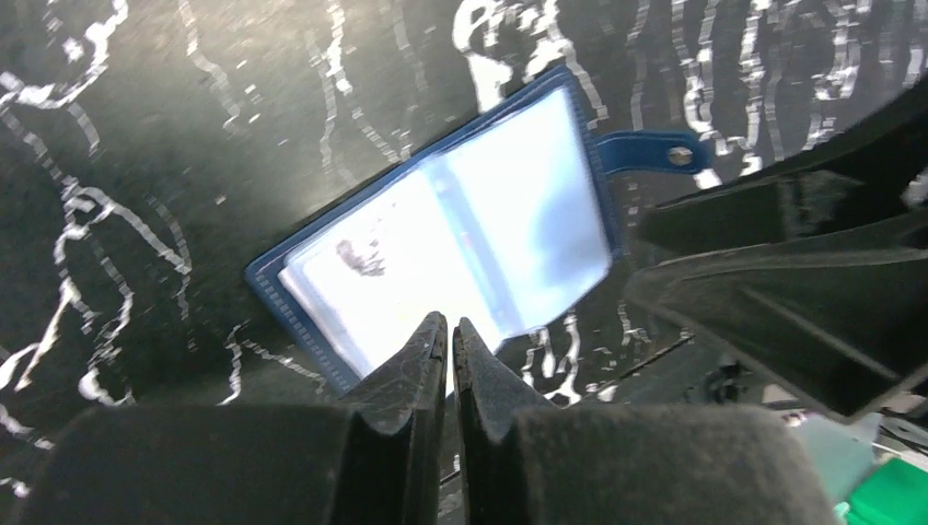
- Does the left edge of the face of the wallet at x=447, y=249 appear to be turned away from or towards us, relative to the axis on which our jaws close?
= towards us
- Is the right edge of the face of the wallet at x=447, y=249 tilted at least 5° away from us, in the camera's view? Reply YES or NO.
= YES
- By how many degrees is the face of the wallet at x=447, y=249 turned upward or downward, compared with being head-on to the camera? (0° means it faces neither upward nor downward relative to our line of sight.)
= 15° downward
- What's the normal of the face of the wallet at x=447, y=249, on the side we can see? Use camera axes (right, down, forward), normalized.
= [0.42, 0.27, -0.87]
